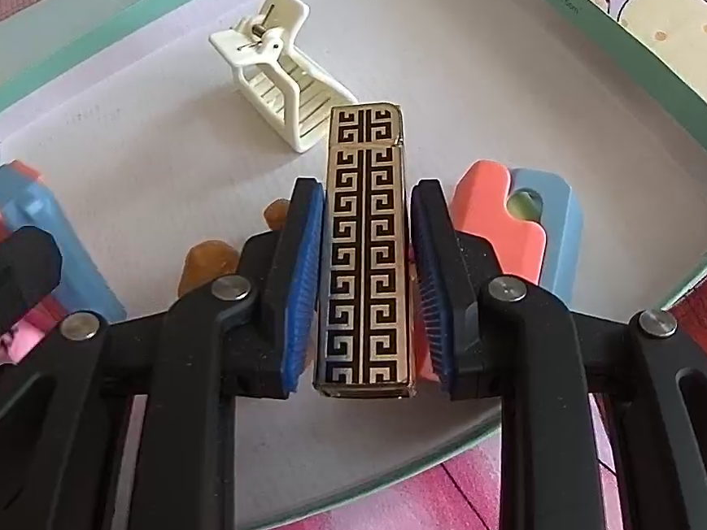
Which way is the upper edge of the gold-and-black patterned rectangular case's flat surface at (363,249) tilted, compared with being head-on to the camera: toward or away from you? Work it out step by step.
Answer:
Normal (right, down, forward): (-0.03, -0.40, -0.91)
Result: away
